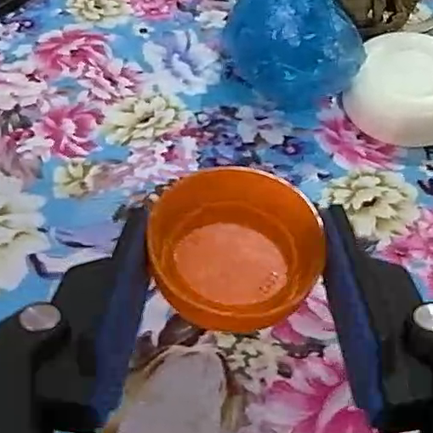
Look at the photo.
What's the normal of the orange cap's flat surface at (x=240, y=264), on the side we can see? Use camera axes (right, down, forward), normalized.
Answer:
[0.09, -0.42, -0.90]
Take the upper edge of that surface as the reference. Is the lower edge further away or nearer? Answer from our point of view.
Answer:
nearer
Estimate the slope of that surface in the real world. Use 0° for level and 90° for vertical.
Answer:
9 degrees
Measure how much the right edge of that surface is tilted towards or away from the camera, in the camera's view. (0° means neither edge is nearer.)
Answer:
8 degrees away
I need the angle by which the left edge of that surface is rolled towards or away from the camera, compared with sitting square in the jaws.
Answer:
6 degrees towards
